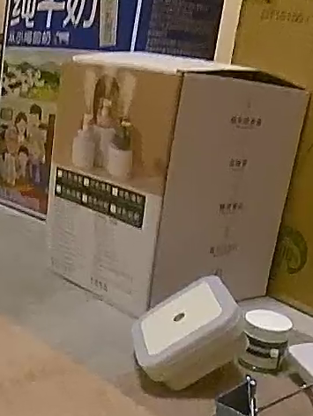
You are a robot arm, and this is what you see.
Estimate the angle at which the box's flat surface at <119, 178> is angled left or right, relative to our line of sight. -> Left by 51 degrees.
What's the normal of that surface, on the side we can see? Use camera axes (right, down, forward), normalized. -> [-0.74, 0.08, -0.67]
